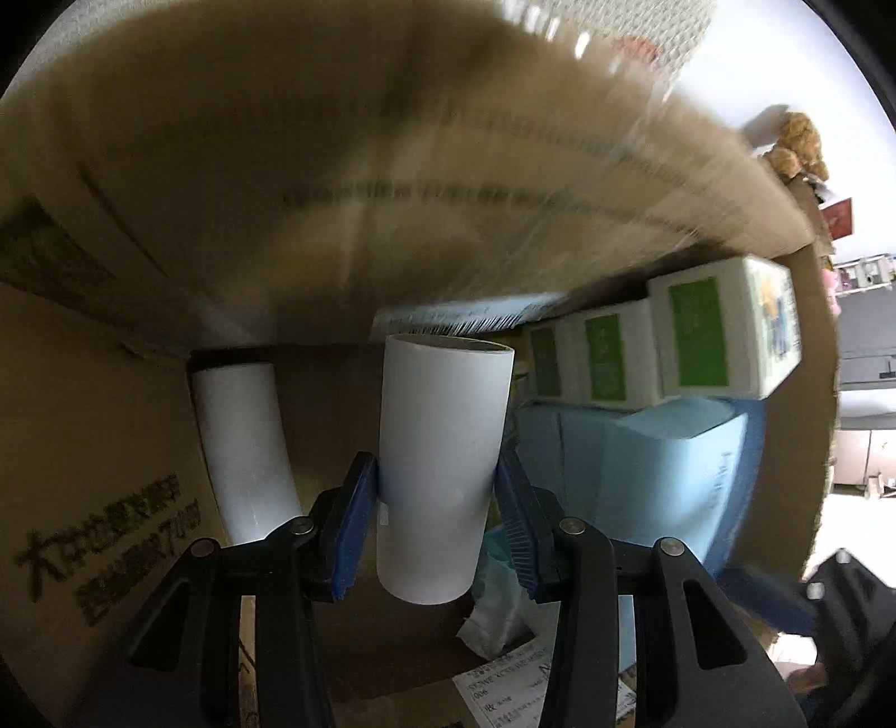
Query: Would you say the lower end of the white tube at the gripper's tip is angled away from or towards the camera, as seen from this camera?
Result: Away
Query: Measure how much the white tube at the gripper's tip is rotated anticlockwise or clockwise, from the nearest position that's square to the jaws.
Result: Clockwise by 5°
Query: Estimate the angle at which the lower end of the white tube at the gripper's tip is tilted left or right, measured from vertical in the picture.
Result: Left by 6°
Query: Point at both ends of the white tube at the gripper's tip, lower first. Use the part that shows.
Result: (423, 605) and (449, 336)
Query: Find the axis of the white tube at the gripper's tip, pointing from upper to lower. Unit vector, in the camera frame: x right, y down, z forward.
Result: x=-0.09, y=0.98, z=0.15
